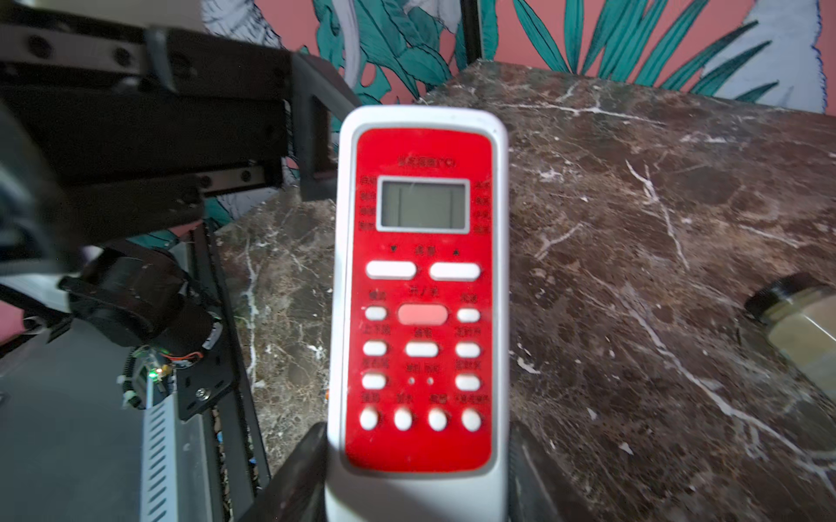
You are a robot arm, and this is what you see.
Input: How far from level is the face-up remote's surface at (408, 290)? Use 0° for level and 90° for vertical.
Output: 38 deg
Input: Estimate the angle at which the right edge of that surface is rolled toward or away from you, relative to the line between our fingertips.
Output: 1 deg away
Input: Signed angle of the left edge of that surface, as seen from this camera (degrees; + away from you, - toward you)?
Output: -1
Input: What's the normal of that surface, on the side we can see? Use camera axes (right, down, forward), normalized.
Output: [0.04, -0.12, -0.99]
